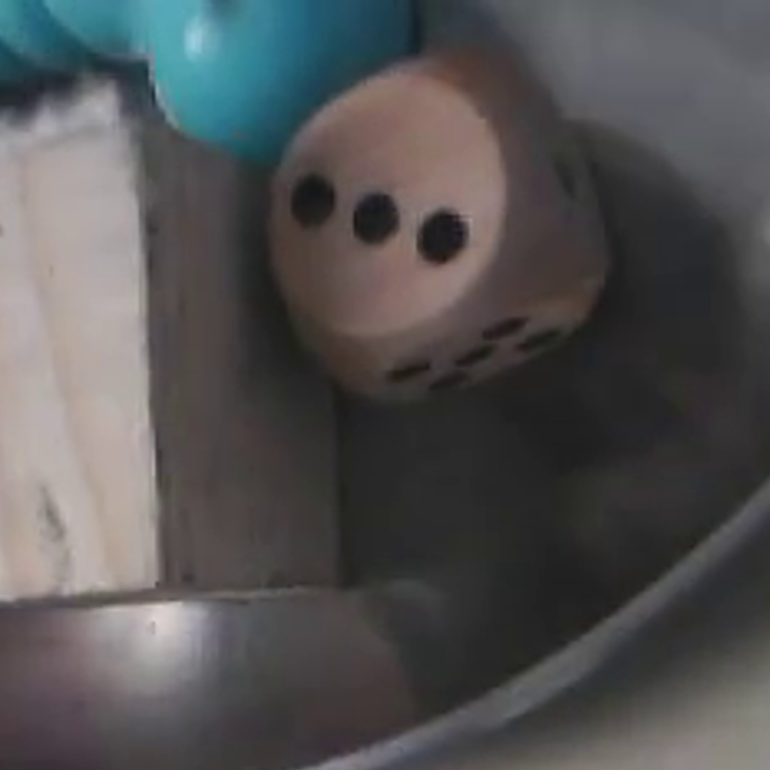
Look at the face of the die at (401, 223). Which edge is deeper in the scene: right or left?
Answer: left
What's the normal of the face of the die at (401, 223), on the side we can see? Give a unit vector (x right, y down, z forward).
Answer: [-0.39, -0.06, -0.92]
